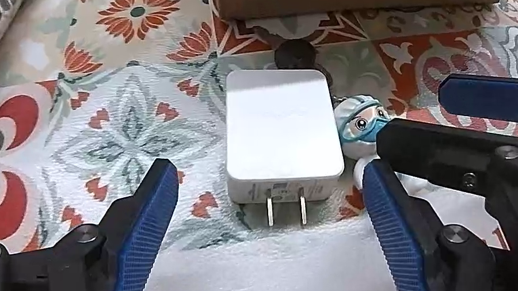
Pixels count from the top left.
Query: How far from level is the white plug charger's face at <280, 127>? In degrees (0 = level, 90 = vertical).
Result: 0 deg.
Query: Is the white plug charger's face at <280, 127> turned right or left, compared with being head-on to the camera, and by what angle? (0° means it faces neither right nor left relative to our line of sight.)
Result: 6 deg right.
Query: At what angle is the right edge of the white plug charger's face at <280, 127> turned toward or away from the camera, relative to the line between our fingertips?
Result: 3 deg away.
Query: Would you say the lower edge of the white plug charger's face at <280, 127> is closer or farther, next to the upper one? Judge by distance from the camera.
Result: Closer.
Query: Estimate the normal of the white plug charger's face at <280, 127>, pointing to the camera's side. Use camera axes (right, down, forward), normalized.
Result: (0.04, -0.50, -0.87)
